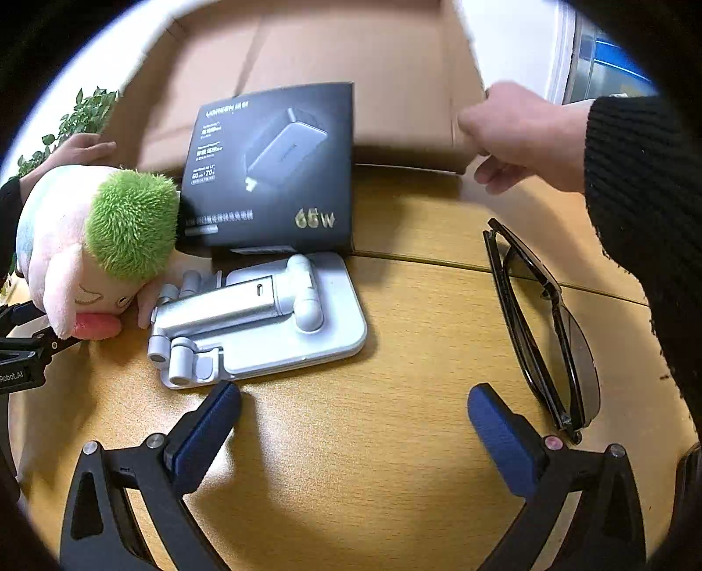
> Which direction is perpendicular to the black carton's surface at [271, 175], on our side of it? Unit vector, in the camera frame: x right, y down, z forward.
[-0.01, 0.07, -1.00]
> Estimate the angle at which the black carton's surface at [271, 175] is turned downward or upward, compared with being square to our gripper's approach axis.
7 degrees up
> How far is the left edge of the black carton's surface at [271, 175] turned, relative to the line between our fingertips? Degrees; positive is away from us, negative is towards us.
0
